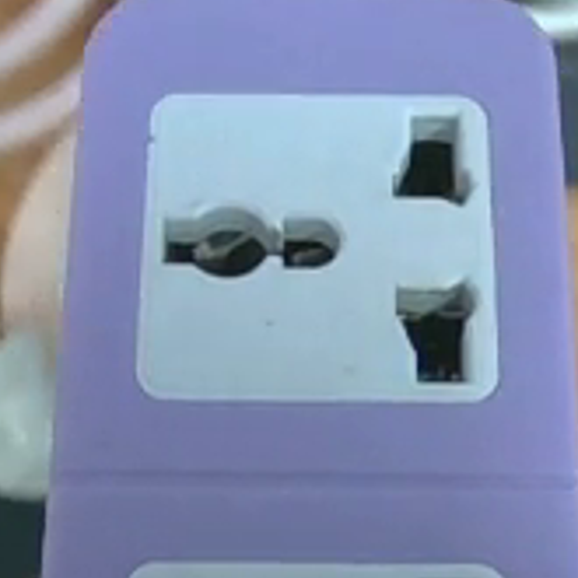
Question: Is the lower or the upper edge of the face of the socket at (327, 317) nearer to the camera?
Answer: lower

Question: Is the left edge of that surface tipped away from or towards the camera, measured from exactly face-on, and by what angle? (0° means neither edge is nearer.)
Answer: away by 1 deg

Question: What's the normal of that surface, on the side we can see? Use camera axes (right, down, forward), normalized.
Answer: [-0.04, -0.45, -0.89]

